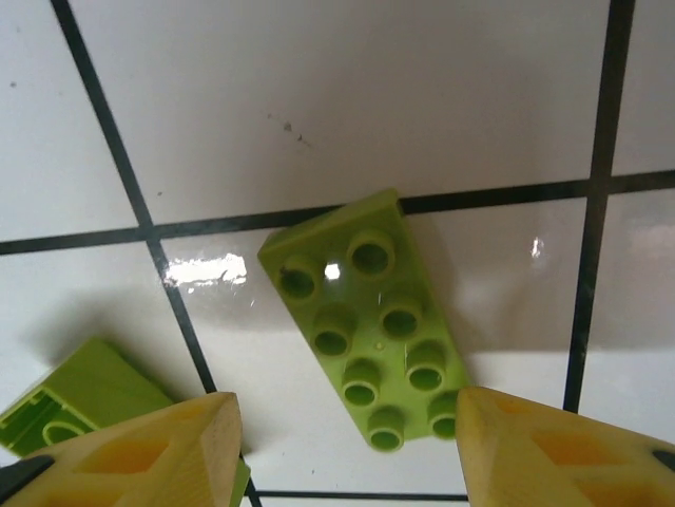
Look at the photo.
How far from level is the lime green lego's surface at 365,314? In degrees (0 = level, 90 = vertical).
2 degrees.

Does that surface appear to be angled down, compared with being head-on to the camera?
Yes.

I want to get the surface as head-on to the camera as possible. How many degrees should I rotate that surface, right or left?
Turn it 2 degrees right.

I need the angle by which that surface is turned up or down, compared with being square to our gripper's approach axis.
2 degrees down.

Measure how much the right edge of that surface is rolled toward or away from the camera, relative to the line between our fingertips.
5 degrees toward the camera.

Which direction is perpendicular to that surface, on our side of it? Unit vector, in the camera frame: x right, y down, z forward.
[-0.08, 0.47, -0.88]

